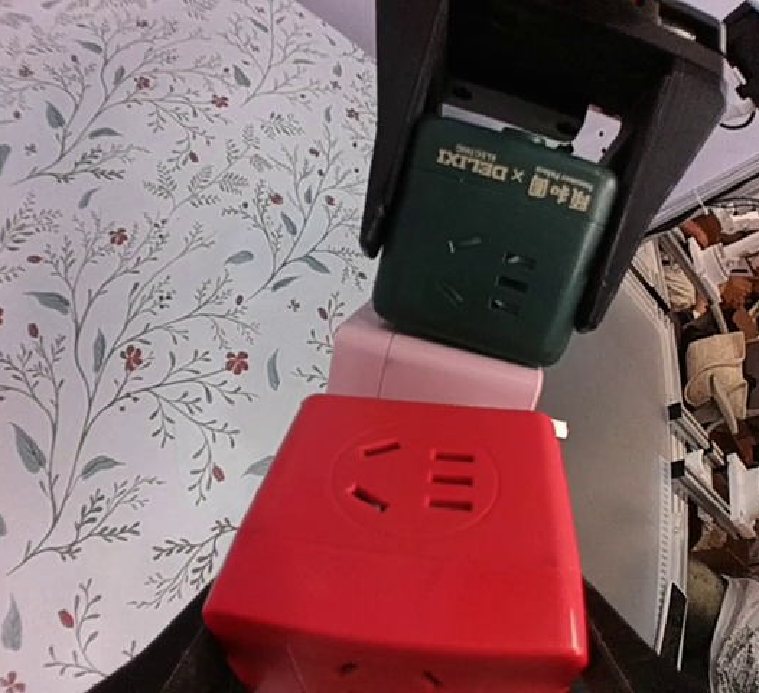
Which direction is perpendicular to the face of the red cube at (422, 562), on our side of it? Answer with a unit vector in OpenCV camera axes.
[-0.01, -0.86, -0.51]

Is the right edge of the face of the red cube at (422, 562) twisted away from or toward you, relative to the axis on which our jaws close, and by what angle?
0 degrees

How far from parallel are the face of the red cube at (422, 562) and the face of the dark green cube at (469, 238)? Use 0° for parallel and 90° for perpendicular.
80 degrees

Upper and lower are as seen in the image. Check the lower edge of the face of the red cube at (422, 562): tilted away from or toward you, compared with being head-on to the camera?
toward

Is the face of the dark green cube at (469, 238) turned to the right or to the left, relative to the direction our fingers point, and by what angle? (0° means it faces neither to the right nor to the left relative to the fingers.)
11 degrees left

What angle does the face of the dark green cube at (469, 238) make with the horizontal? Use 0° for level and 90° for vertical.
64 degrees

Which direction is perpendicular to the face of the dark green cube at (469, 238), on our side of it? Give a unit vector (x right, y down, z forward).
[-0.21, 0.35, -0.91]

